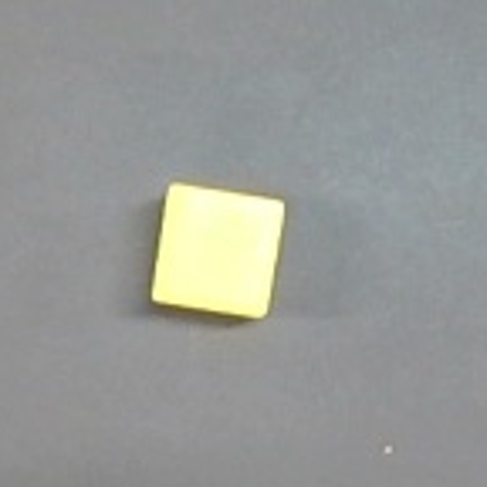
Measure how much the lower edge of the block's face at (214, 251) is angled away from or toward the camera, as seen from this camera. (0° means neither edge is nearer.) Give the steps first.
Normal (right, down, forward): [0.01, 0.12, -0.99]
Result: Away by 7°.
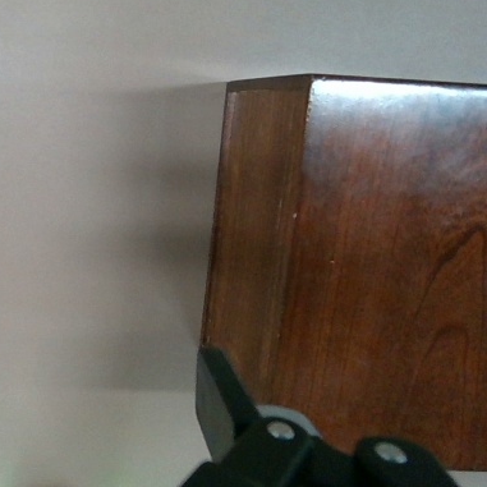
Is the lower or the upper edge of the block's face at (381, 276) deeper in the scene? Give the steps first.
Normal (right, down, forward): [0.33, 0.27, -0.90]
Result: Lower.
